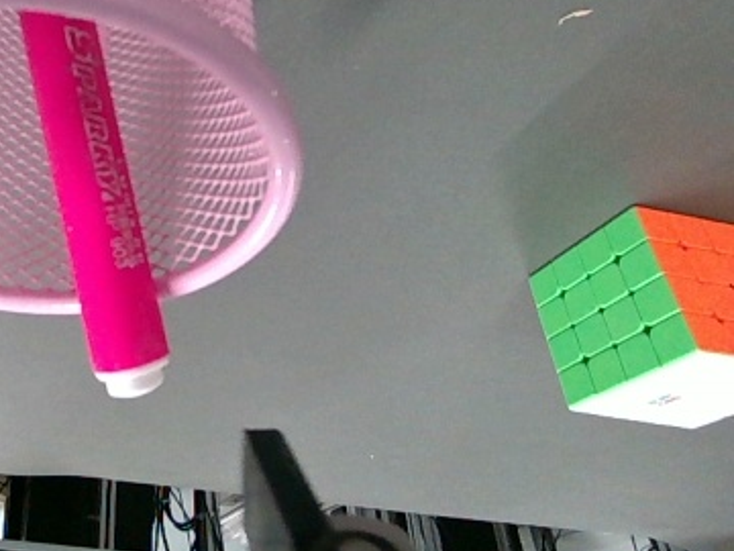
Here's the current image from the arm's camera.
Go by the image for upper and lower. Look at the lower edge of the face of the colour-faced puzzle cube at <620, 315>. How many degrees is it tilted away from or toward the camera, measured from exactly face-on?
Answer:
toward by 9 degrees
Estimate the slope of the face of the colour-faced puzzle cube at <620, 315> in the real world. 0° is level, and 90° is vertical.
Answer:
90 degrees
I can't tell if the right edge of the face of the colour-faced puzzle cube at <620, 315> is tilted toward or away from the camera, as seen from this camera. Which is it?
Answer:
toward
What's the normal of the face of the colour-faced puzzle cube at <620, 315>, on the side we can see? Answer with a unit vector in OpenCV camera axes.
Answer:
x=-0.85, y=-0.14, z=-0.51
